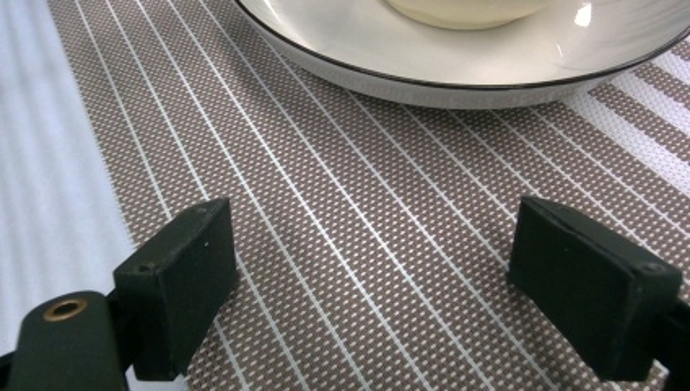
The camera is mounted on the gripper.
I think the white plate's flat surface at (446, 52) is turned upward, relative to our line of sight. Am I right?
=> yes
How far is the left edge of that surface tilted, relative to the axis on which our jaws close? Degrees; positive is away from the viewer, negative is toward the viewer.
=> 3
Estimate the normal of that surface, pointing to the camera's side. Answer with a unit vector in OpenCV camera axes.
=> (-0.04, -0.47, -0.88)
